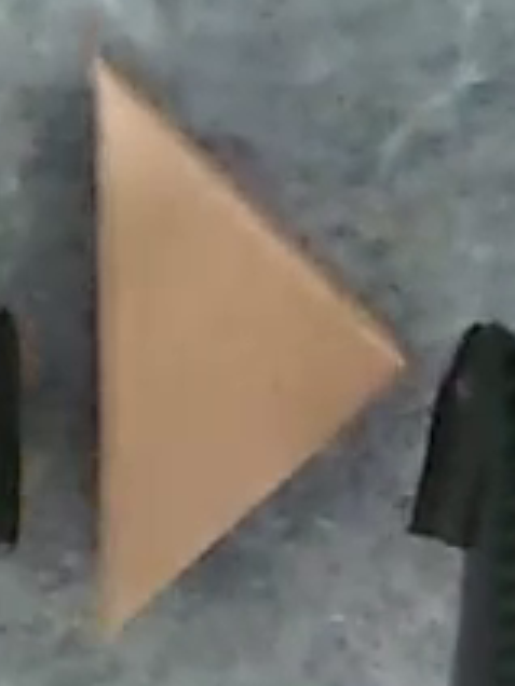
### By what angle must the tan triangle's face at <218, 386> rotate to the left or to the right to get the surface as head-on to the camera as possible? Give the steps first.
Normal (right, down, forward): (0.19, 0.40, -0.90)
Result: turn it left by 10°

